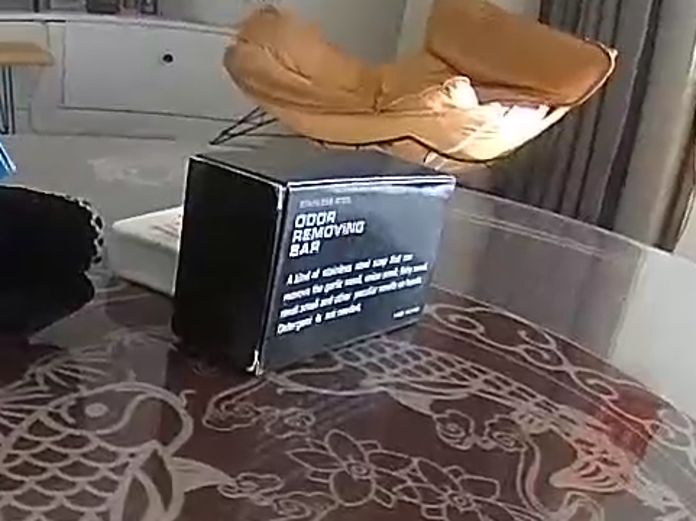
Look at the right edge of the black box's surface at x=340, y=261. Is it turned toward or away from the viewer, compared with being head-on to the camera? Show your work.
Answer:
Normal (right, down, forward): (0.81, 0.36, -0.46)
Result: Away from the viewer
